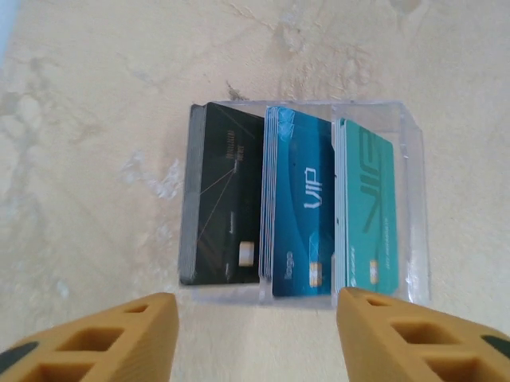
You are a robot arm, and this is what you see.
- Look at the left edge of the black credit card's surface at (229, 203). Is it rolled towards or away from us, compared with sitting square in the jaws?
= Towards.
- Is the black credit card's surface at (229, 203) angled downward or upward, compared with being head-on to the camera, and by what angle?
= 6 deg up.
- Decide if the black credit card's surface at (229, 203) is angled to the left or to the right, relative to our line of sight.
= Right.
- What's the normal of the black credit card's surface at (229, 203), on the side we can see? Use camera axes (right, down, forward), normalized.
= (0.50, -0.13, -0.86)
